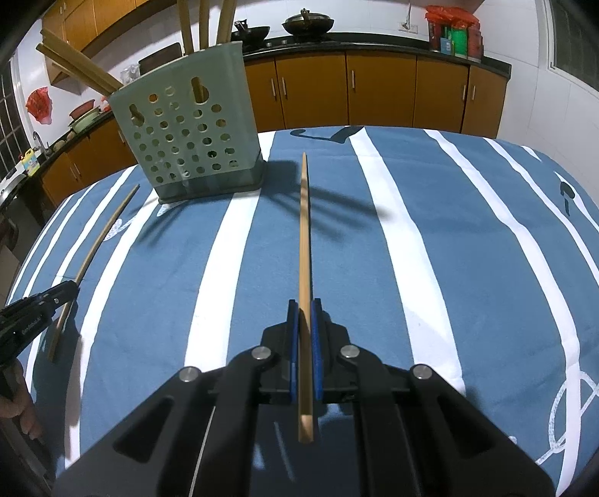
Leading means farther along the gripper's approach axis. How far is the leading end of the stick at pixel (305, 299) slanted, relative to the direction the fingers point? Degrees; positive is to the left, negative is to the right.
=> 0
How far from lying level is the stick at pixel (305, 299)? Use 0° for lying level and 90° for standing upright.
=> 4°
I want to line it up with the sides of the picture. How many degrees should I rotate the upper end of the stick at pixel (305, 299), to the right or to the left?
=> 0°
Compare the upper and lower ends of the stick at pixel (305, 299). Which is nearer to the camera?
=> lower
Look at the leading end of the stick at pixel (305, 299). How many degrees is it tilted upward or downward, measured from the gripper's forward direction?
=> up by 30°
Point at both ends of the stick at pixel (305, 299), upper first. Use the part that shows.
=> (304, 152) and (306, 443)
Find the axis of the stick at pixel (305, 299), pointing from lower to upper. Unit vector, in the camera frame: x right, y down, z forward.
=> [0.01, -0.70, 0.71]
